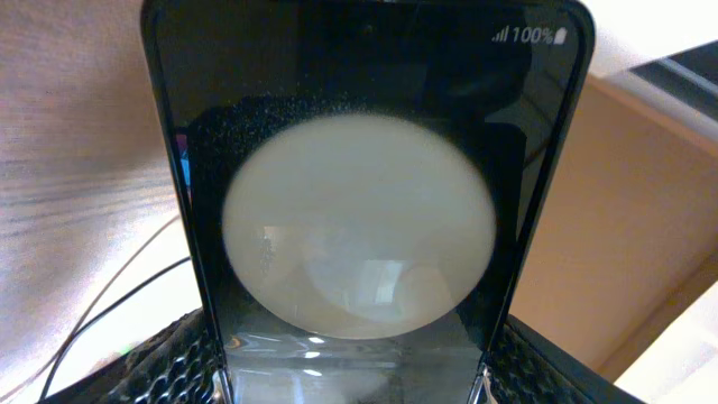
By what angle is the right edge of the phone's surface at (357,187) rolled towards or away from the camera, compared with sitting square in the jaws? 1 degree towards the camera.
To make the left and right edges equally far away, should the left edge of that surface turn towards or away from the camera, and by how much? Turn it 1 degree towards the camera.
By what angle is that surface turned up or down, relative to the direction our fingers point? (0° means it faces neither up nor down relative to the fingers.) 0 degrees.
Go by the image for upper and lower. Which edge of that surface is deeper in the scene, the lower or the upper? The lower edge.
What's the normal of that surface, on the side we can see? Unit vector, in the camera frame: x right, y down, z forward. [-0.02, 0.44, -0.90]
